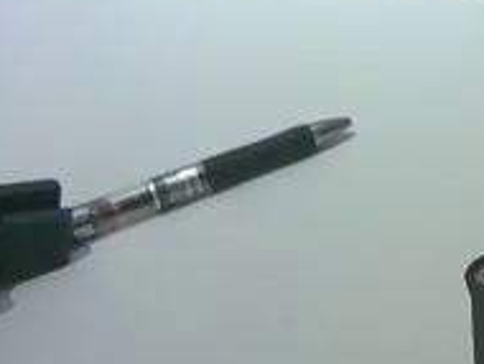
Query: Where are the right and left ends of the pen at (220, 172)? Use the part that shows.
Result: (351, 123) and (70, 228)
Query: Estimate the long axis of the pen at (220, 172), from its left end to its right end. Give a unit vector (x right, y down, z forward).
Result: [0.90, -0.35, 0.26]
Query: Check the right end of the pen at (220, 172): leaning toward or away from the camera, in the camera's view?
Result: Away from the camera
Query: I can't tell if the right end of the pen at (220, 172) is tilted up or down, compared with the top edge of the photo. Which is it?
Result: Up
